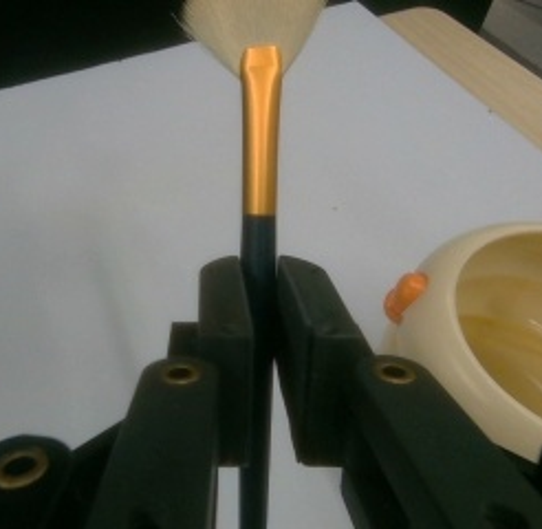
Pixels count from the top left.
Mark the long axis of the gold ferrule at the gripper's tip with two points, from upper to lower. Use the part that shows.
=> [261, 47] and [262, 214]
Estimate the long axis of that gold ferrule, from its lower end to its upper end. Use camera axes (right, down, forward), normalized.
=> x=0.00, y=-0.99, z=-0.11
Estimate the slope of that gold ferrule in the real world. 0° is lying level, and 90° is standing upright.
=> 42°
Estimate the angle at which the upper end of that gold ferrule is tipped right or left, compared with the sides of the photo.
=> 0°
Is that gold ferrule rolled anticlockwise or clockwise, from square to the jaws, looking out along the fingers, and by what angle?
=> anticlockwise by 1°
